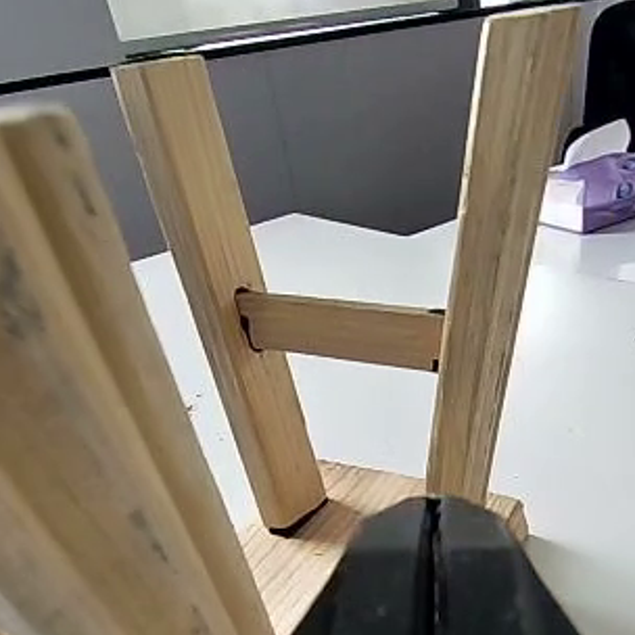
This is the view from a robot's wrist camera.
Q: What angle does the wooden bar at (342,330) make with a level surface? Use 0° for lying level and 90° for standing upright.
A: 3 degrees.
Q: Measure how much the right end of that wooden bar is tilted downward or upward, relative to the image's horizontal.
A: 6 degrees downward.
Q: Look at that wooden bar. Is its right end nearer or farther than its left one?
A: Nearer.
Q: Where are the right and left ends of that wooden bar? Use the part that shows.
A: (441,340) and (236,318)
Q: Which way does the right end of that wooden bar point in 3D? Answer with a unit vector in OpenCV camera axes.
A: [0.84, 0.06, -0.54]
